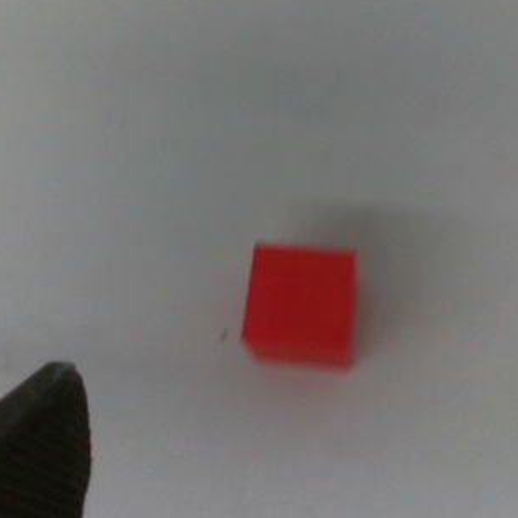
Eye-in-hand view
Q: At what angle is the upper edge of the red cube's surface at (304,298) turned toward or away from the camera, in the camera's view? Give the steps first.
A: Normal (right, down, forward): x=-0.10, y=-0.35, z=-0.93
Result: 18 degrees away from the camera
